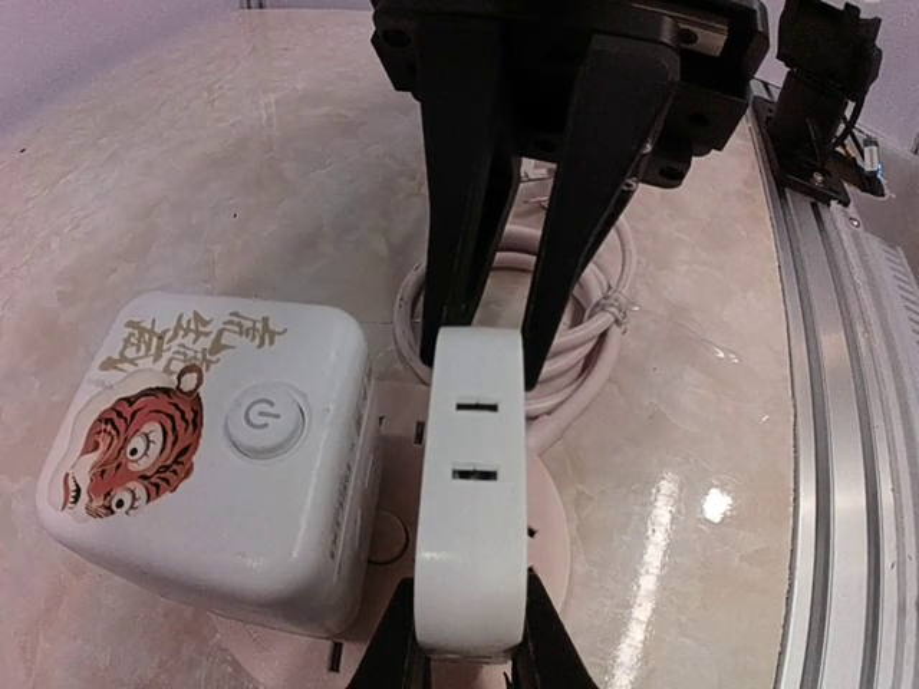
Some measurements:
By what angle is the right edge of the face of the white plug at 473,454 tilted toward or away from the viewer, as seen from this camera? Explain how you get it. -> Normal (right, down, forward): [0.01, -0.64, -0.77]
Result: 2 deg away.
